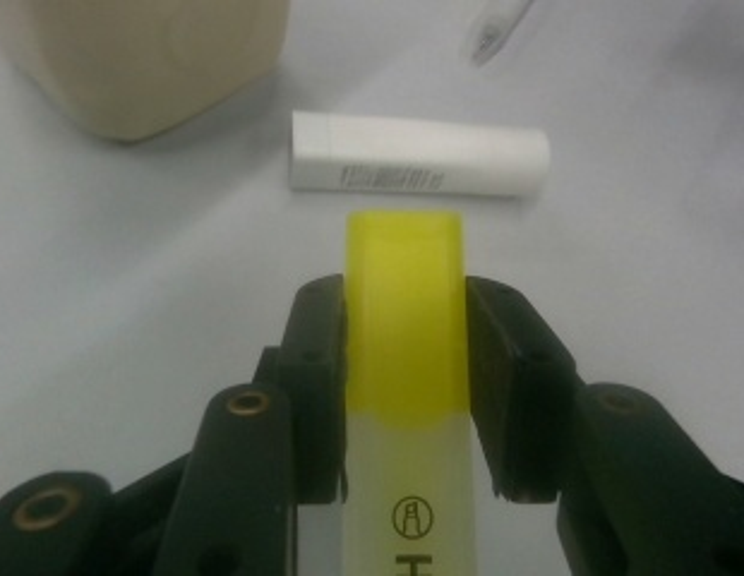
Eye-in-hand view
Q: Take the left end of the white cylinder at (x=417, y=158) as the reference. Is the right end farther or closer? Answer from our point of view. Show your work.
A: Ends: right (x=549, y=169); left (x=290, y=147)
Axis, left to right (right, down, forward): (0.98, 0.03, 0.22)
Result: farther
